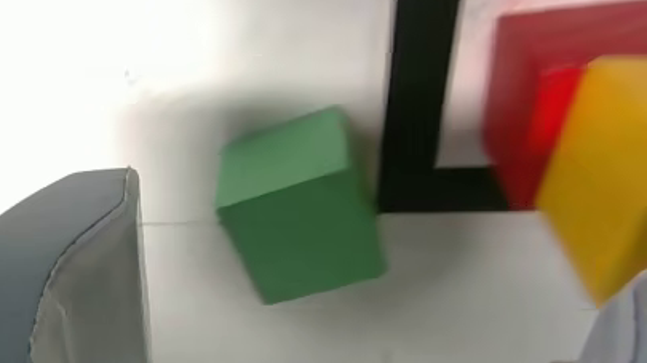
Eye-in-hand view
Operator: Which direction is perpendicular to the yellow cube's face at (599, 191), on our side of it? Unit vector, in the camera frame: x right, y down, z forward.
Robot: x=-0.99, y=-0.02, z=-0.12
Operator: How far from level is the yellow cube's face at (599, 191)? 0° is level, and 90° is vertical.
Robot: 88°.
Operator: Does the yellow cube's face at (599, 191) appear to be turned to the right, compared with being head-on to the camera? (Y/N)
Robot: N
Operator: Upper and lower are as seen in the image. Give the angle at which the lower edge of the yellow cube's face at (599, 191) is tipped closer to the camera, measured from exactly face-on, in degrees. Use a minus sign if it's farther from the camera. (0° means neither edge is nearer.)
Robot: 4
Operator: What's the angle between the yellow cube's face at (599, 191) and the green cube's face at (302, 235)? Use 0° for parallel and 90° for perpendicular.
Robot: 87°.
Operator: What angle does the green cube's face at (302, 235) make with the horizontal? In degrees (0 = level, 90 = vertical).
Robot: 2°.
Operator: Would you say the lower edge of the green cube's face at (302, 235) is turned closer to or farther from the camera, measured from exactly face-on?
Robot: Farther.
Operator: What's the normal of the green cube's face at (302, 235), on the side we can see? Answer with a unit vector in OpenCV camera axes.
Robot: x=0.04, y=0.51, z=-0.86
